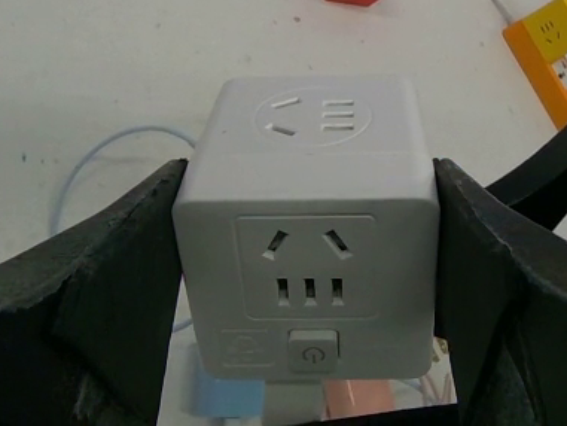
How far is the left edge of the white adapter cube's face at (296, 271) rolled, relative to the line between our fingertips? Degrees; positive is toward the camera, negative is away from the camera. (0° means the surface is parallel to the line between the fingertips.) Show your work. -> Normal (right, down, forward): [-0.08, 0.58, -0.81]
Line between the fingertips: [1.00, 0.01, -0.09]
Result: 0
